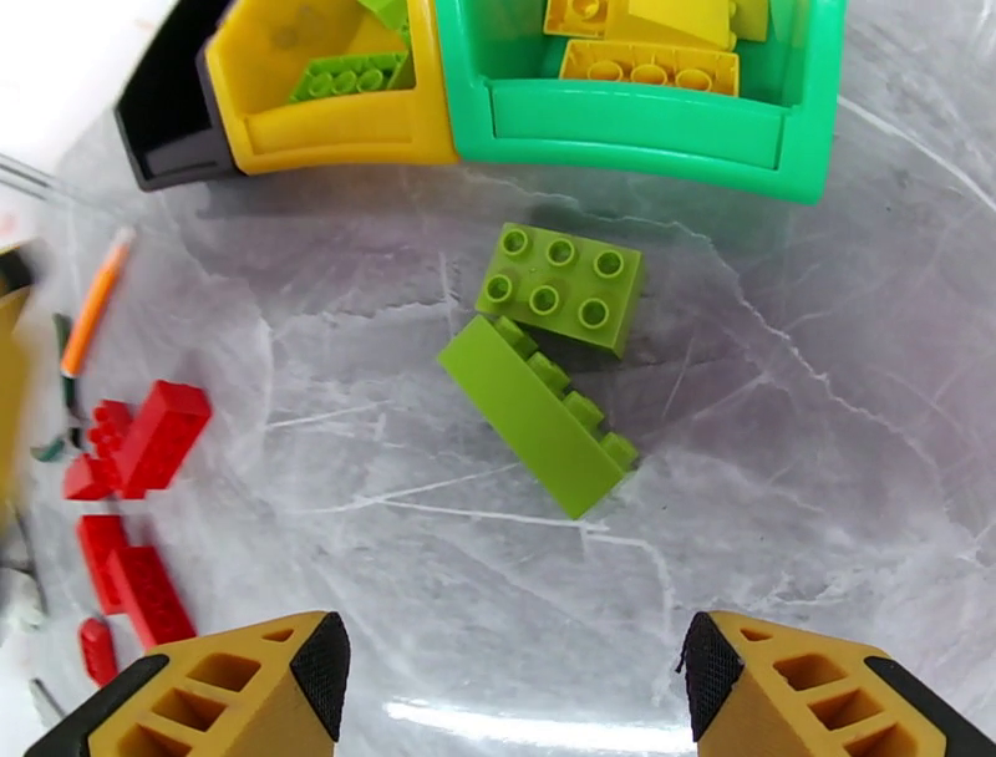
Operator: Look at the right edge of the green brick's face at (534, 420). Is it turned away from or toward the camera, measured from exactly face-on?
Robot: Toward.
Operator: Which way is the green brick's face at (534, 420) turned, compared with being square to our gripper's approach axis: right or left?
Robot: Left.
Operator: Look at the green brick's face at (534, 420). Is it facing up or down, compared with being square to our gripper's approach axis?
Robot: Up.
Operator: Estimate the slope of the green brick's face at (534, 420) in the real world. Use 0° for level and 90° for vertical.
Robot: 3°.
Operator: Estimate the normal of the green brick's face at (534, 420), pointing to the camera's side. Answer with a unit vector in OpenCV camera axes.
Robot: [-0.41, -0.15, -0.90]
